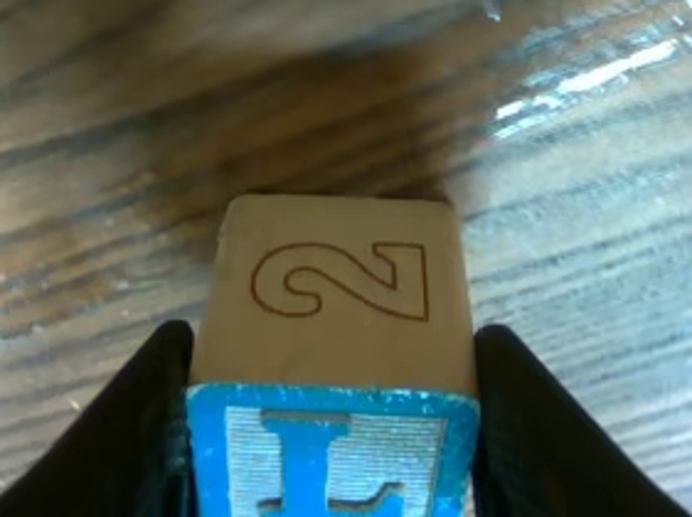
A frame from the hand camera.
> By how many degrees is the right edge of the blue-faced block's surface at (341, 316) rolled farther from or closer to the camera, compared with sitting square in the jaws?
2° farther from the camera
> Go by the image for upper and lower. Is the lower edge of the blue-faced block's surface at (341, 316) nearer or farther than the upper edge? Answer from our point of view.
Nearer
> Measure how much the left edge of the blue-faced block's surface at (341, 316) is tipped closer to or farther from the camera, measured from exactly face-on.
2° closer to the camera
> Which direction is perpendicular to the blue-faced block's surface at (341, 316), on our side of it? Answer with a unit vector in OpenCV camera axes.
(0.03, -0.73, -0.68)
